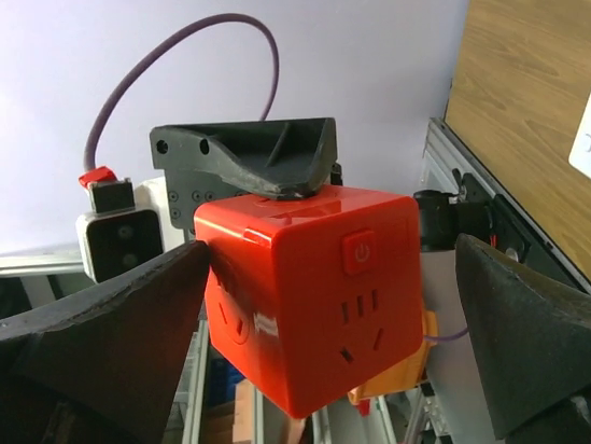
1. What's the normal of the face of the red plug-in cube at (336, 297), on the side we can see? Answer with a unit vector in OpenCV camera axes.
[0.45, 0.12, -0.88]
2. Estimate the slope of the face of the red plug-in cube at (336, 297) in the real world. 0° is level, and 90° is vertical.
68 deg
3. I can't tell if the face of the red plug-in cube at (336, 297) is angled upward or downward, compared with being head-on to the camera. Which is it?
downward
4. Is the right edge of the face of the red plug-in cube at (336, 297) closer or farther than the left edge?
farther
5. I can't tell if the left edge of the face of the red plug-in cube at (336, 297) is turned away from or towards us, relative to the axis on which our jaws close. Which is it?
towards us
